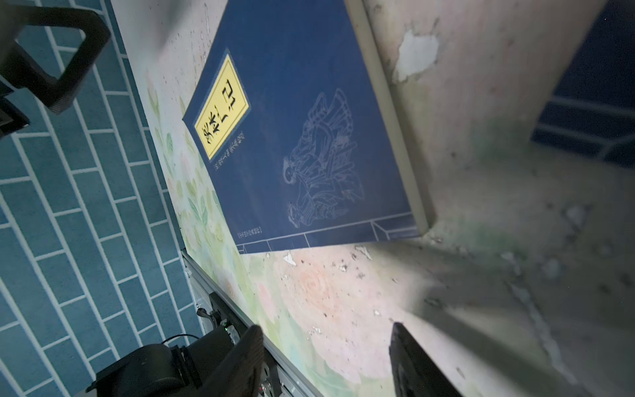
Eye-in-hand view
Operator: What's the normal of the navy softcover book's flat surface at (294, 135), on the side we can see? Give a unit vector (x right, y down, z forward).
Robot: x=-0.71, y=0.28, z=-0.65
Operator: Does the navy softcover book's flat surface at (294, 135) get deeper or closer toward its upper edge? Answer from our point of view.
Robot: closer
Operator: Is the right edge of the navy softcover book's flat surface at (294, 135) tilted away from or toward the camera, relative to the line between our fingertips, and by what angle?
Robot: 44 degrees toward
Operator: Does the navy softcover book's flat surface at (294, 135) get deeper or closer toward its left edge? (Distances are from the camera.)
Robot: deeper
